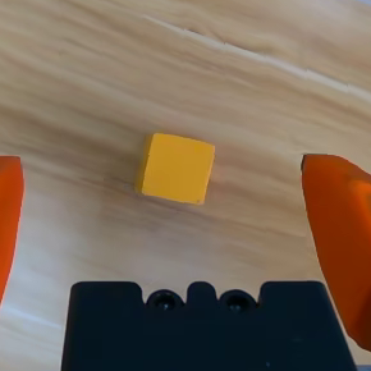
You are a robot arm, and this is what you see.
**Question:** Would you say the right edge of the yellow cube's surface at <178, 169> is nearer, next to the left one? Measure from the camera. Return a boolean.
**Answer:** False

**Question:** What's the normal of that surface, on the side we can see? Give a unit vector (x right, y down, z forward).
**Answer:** [0.19, 0.01, -0.98]

